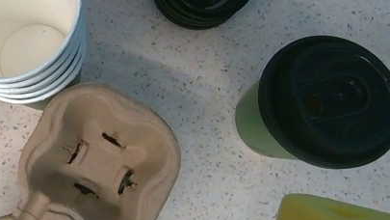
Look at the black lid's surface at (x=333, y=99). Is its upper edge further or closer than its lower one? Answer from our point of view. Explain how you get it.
Normal (right, down, forward): [0.24, -0.20, -0.95]
Result: Further
